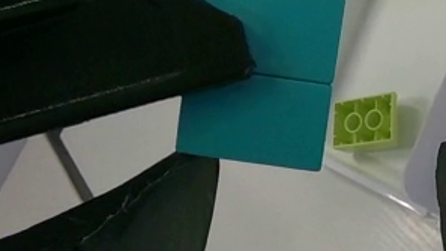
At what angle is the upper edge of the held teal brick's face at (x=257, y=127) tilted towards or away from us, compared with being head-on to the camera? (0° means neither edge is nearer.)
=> 10 deg towards
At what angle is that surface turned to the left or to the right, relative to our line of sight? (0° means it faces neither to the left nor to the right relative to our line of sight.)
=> 5 deg left
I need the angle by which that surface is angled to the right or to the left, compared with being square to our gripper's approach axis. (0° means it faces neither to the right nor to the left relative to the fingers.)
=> 5 deg right
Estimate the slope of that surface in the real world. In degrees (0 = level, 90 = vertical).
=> 47 deg
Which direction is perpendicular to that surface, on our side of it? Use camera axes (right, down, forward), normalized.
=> x=-0.15, y=0.18, z=-0.97
